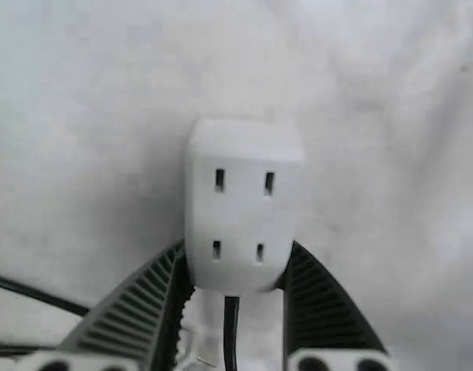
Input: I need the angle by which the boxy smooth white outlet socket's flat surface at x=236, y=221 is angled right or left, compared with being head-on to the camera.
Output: right by 2°
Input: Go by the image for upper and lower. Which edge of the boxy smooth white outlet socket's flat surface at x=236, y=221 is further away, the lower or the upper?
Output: the lower edge
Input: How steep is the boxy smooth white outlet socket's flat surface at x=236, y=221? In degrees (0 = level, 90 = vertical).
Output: 9°
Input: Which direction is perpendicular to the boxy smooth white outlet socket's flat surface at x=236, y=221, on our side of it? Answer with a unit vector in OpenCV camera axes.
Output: x=0.03, y=0.45, z=-0.89
